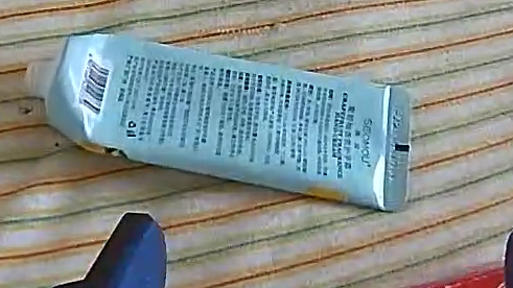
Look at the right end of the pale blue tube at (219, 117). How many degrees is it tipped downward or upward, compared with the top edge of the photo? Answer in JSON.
{"direction": "down", "degrees": 13}
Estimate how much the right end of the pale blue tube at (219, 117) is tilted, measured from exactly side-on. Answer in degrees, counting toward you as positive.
-8
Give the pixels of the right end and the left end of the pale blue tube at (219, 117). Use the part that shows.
(413, 160) and (27, 70)
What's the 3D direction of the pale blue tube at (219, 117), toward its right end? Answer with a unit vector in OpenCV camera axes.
[0.96, 0.21, 0.19]
